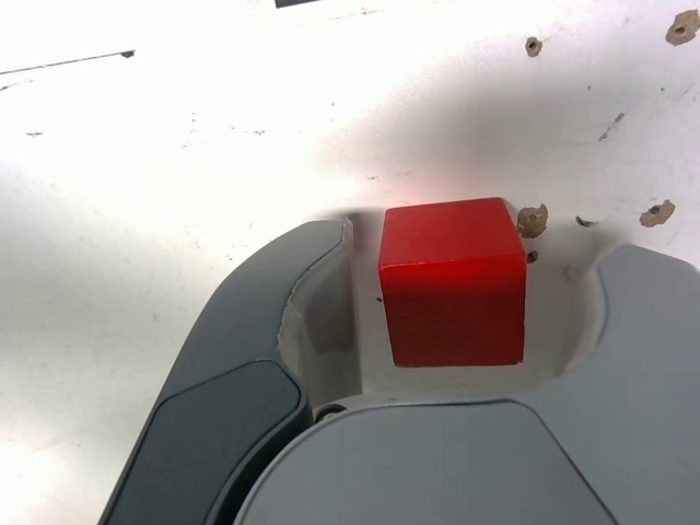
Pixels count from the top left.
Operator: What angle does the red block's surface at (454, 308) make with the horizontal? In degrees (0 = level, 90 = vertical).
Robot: 1 degree
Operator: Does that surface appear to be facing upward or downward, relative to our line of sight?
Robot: down
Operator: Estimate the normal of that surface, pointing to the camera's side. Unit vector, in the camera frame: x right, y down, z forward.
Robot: [-0.14, 0.49, -0.86]
